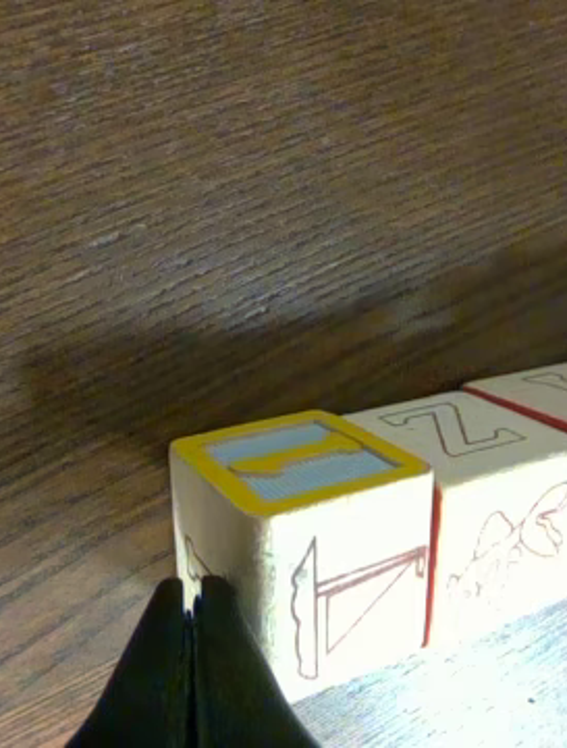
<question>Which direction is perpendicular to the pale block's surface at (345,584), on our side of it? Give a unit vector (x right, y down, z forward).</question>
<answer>(0.48, 0.24, -0.84)</answer>
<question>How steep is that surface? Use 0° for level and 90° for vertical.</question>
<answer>1 deg</answer>
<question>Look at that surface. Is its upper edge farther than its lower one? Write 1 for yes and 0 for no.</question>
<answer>0</answer>
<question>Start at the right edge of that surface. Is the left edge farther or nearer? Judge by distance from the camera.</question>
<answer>nearer</answer>
